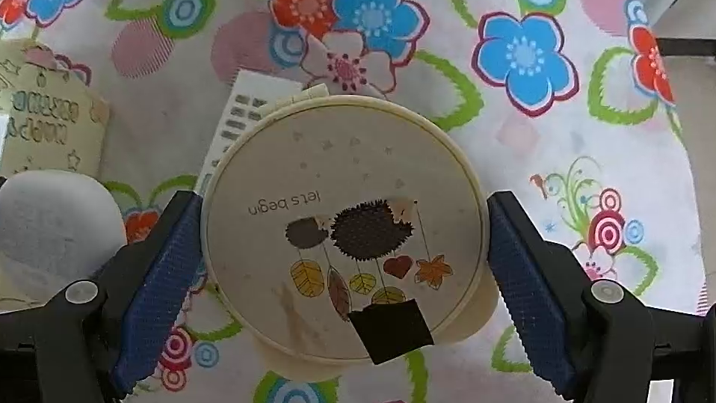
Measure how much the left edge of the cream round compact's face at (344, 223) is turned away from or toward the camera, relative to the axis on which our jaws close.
away by 2°
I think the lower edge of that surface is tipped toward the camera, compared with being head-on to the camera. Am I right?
no
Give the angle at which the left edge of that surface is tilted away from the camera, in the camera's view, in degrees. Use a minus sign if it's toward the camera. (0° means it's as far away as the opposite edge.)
2
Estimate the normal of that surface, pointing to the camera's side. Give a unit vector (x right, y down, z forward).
[0.00, 0.24, -0.97]
